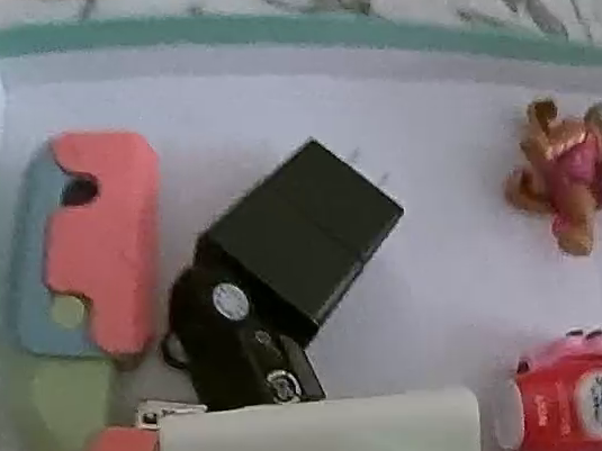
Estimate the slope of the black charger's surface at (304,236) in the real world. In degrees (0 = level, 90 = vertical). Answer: 7 degrees
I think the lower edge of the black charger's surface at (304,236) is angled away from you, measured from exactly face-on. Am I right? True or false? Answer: False
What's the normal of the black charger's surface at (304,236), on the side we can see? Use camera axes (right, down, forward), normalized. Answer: (0.27, -0.51, -0.82)
